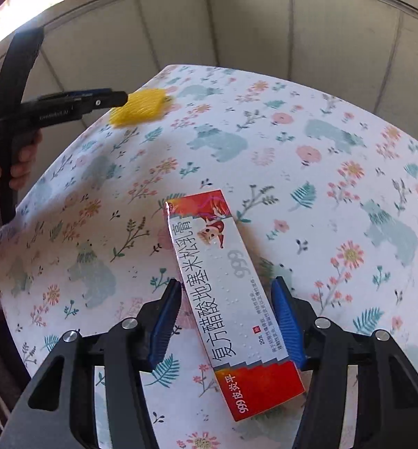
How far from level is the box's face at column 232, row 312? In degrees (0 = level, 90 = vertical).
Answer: 8°
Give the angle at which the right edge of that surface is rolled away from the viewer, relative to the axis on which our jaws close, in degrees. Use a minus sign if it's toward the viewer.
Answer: 1
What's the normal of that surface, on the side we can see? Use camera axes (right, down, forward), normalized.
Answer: (-0.05, -0.50, -0.86)
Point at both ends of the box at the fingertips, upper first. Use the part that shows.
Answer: column 193, row 192 and column 269, row 411
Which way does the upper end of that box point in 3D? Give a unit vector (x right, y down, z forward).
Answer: (-0.28, -0.82, 0.50)
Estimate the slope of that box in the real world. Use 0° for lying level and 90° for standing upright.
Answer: 1°
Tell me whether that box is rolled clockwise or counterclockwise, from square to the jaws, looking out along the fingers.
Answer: Counterclockwise
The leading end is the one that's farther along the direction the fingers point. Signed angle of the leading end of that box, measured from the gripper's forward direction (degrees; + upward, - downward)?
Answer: 46
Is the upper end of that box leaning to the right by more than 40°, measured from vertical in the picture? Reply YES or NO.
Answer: NO
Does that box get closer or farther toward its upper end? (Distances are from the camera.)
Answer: Farther
